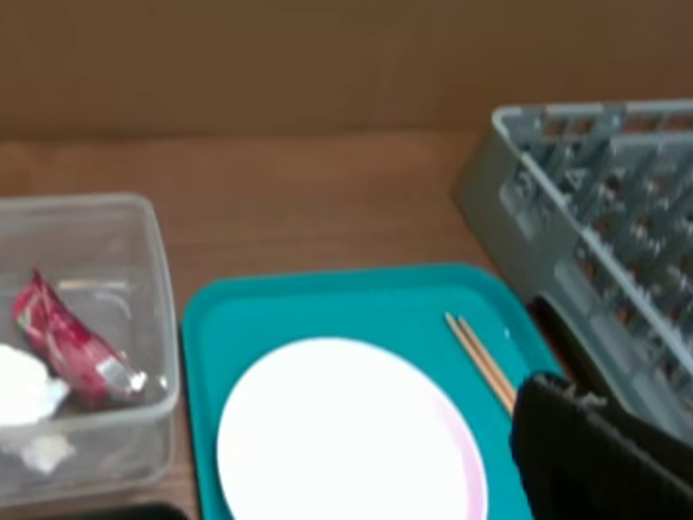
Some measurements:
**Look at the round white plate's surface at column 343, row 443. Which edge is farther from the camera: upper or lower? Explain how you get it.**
Normal (right, down, forward): x=0.23, y=-0.63, z=-0.74
Result: the upper edge

